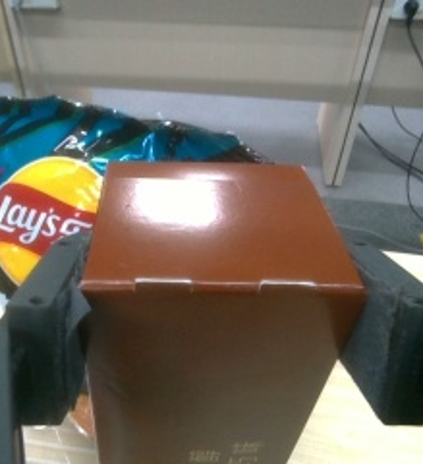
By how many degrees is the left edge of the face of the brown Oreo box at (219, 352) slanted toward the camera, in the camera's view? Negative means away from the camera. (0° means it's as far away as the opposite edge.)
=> 10
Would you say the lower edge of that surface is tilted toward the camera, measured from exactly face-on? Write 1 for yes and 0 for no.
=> 0
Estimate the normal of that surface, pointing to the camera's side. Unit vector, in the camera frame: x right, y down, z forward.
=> x=0.12, y=0.54, z=-0.83
